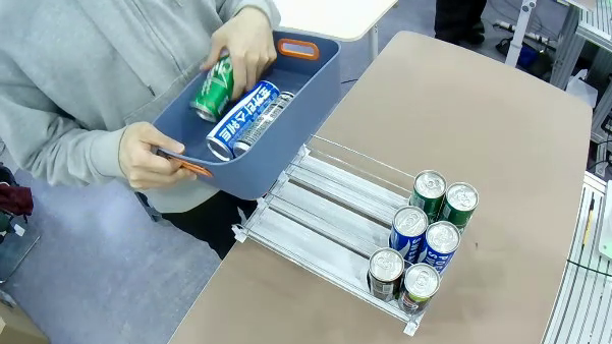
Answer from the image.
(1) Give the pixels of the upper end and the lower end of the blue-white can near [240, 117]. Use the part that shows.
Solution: [272, 83] and [210, 152]
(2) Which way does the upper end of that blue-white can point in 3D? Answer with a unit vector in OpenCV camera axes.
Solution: [0.53, -0.73, 0.42]
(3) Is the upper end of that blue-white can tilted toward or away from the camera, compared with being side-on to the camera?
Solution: Away
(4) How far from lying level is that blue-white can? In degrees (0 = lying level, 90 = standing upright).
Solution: 0 deg
